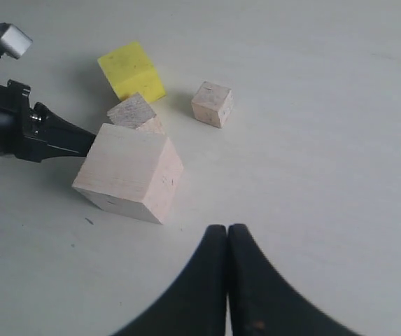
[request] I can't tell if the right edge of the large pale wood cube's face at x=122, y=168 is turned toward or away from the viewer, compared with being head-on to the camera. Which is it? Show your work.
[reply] Normal (right, down, forward): x=-0.20, y=-0.38, z=-0.90
Result: toward
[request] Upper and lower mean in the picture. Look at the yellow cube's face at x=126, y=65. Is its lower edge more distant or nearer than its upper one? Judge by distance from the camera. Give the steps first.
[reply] Normal (right, down, forward): x=-0.17, y=-0.43, z=-0.89
Result: nearer
